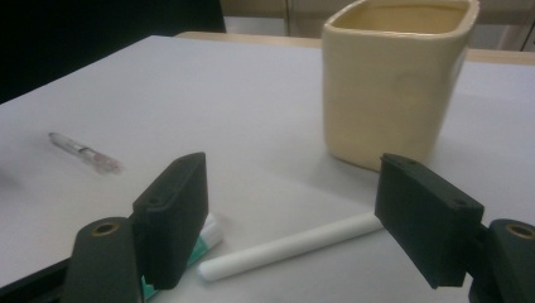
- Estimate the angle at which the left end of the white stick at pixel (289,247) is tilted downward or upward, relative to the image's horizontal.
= Down by 17 degrees
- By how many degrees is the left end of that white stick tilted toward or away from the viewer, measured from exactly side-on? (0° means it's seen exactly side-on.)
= Toward by 7 degrees
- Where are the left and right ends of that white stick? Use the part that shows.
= (198,275) and (379,218)
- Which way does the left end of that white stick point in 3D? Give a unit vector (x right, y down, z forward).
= [-0.96, 0.25, -0.13]
